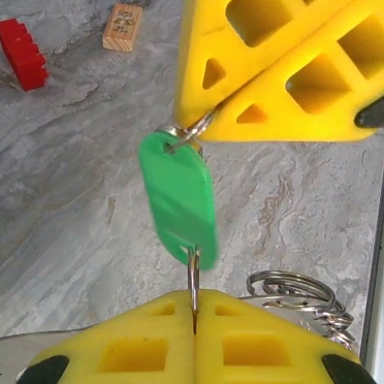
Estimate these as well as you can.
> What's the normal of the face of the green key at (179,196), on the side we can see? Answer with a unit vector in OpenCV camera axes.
x=-0.54, y=0.57, z=-0.62
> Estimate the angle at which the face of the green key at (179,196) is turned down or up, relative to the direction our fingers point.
Down by 13°.
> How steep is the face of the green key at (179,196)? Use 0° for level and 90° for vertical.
81°.
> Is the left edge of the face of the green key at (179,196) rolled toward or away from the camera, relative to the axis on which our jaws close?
Away.
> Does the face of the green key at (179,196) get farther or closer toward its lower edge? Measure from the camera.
Farther.
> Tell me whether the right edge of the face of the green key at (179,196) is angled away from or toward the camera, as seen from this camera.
Toward.
